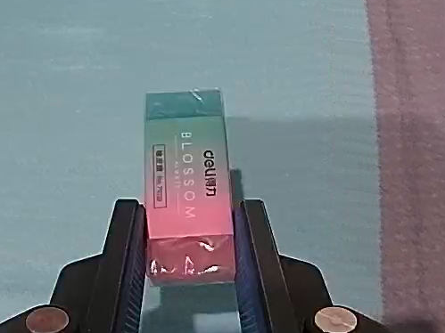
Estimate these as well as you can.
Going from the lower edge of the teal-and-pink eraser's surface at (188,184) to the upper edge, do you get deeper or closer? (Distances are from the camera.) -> Deeper
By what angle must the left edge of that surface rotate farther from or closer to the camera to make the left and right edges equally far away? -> Turn it closer to the camera by 3°
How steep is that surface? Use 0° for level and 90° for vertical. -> 4°
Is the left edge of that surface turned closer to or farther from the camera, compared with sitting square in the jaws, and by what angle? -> Farther by 3°
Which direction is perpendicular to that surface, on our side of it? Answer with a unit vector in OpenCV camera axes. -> (0.00, -0.37, -0.93)
